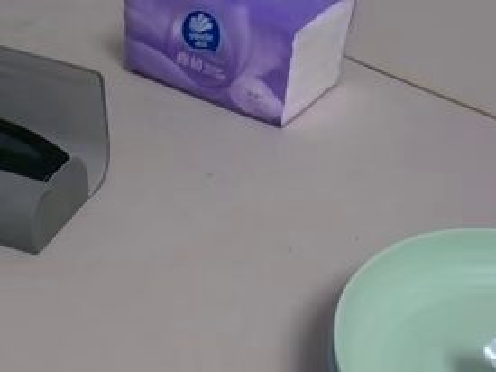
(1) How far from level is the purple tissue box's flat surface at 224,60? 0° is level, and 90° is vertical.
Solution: 88°
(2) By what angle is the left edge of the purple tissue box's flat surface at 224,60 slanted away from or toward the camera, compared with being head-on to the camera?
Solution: Away by 31°
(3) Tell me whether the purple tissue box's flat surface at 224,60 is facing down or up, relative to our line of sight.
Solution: Down
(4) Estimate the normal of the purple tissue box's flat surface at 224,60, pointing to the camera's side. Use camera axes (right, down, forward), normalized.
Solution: [-0.46, 0.41, -0.78]
